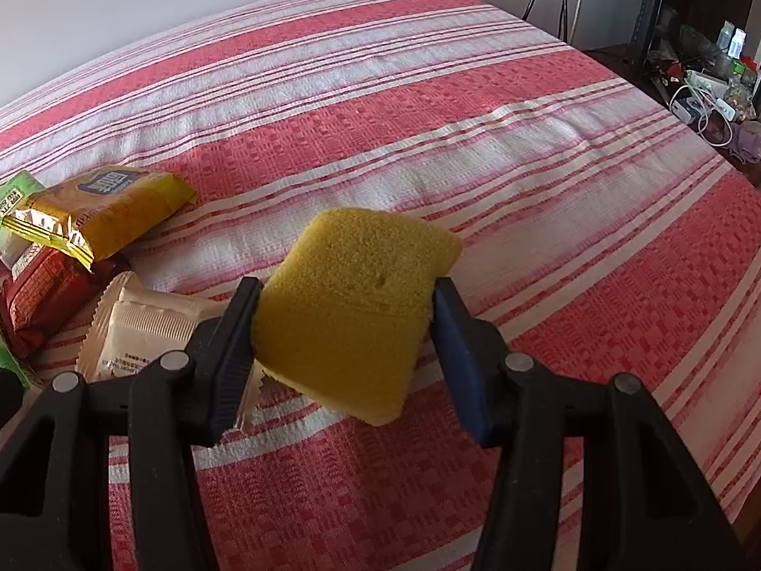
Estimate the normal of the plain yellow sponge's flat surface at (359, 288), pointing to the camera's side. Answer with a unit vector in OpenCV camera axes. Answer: [0.11, -0.48, -0.87]
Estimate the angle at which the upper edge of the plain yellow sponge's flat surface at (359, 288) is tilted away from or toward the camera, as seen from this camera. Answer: 28° away from the camera
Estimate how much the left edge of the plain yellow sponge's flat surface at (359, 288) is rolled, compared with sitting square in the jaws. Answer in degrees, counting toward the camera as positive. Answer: 2
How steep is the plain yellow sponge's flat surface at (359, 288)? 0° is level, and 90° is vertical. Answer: 7°
